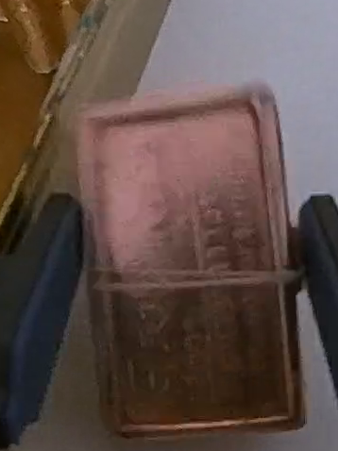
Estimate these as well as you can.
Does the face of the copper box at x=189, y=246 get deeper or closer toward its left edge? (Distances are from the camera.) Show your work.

Normal (right, down, forward): (-0.21, 0.08, -0.97)
Result: deeper

